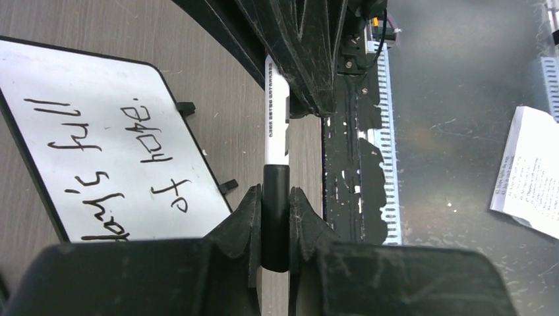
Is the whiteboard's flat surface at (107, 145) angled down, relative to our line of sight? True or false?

False

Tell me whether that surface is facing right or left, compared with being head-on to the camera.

Right

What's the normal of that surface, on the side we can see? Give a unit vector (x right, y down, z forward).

(0.76, -0.47, -0.45)

